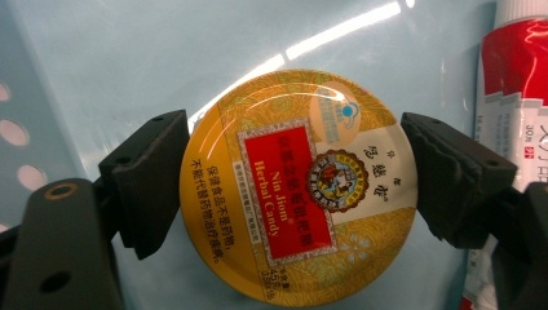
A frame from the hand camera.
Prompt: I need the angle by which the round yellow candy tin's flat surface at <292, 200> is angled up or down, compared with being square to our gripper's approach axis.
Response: 15 degrees up.

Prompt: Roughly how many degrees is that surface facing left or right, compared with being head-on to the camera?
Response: 6 degrees right.

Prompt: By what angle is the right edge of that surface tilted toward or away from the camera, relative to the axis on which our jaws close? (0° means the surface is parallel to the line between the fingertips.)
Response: 2 degrees away from the camera.

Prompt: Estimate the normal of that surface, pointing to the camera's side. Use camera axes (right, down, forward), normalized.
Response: [0.04, 0.04, -1.00]

